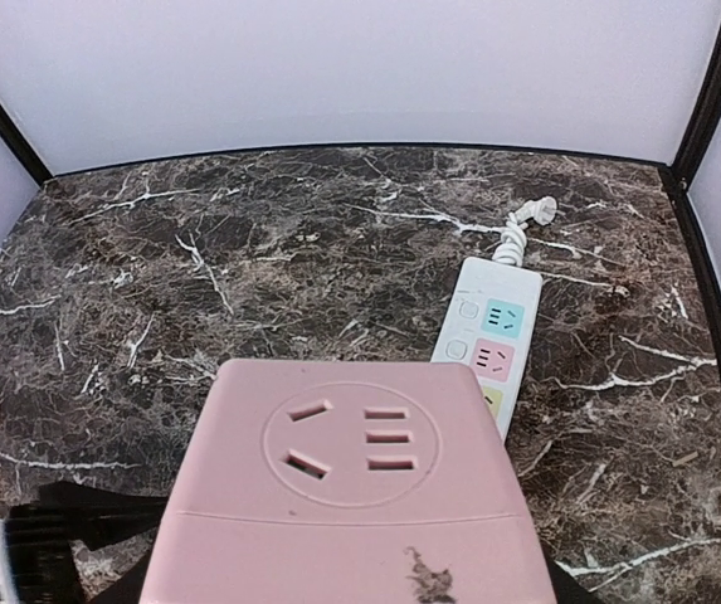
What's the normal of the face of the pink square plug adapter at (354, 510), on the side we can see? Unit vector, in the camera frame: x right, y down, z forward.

(0.05, -0.89, -0.46)

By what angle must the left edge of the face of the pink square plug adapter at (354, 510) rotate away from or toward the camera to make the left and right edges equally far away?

Turn it away from the camera by 3°

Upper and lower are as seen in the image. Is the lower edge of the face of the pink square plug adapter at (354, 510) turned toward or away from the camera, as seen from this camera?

Toward the camera

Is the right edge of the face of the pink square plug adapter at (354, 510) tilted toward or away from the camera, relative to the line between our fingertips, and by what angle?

Away from the camera by 2°

